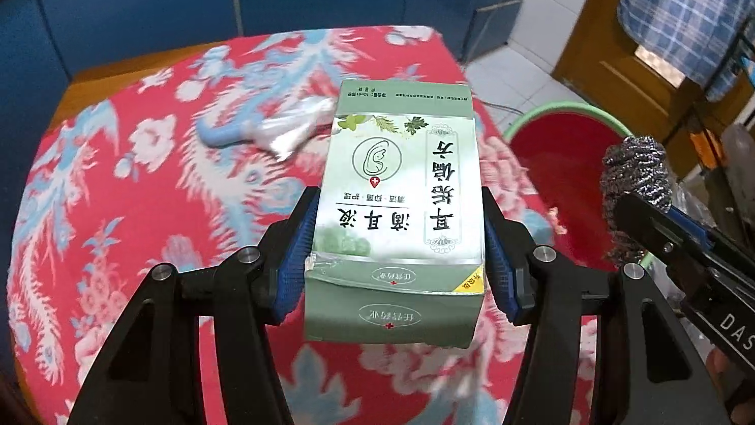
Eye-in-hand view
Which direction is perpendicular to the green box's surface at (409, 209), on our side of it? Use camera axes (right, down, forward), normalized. (-0.05, -0.28, -0.96)
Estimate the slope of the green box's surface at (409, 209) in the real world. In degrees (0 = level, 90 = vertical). 11 degrees.
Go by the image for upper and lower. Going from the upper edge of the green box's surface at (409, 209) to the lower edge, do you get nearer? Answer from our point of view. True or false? True.
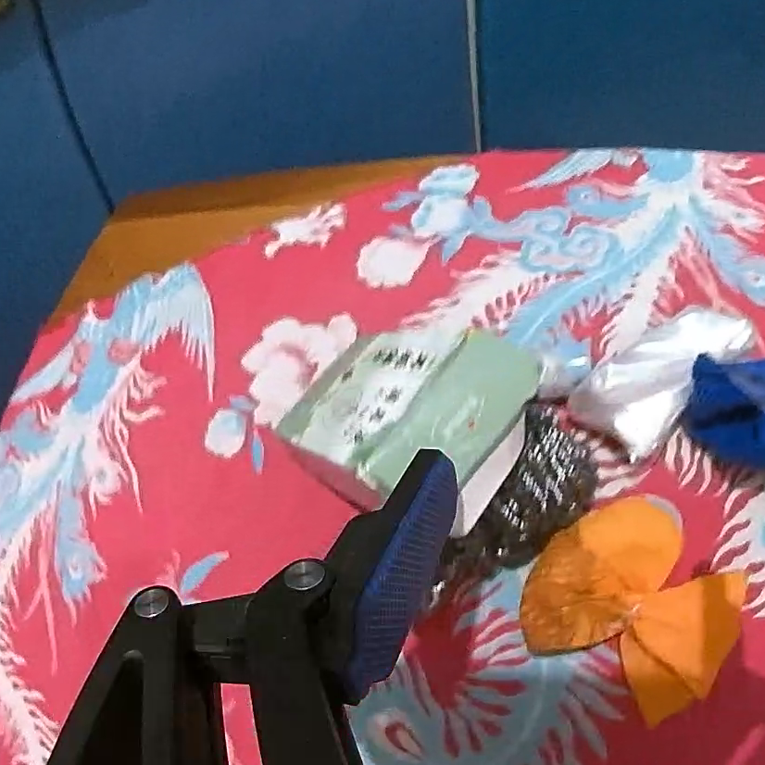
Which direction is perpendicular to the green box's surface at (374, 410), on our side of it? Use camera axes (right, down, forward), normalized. (-0.53, -0.63, -0.57)
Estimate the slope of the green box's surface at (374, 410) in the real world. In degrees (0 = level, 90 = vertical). 20 degrees.
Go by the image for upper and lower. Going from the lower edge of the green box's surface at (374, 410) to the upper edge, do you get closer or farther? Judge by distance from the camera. Farther.
